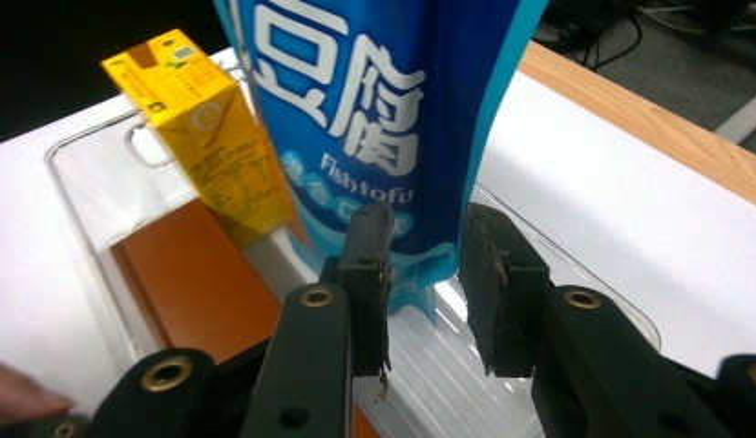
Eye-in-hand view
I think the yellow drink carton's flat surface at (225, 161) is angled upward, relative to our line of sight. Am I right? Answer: no
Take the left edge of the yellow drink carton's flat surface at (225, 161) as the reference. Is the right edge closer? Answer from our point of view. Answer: no
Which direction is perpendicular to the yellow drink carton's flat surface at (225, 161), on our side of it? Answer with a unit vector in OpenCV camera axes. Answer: [0.67, 0.59, -0.46]
